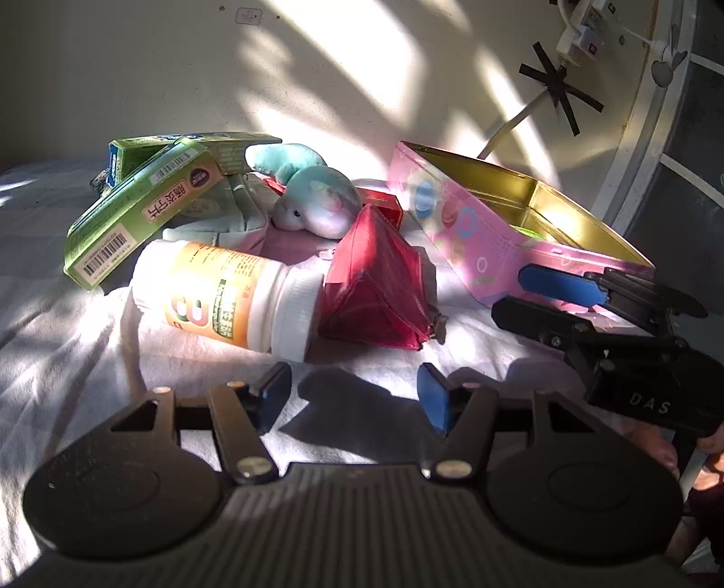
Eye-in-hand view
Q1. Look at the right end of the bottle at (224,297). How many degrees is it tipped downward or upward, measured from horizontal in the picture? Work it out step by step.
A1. Ends: right (316,325); left (135,267)
Result: 18° downward

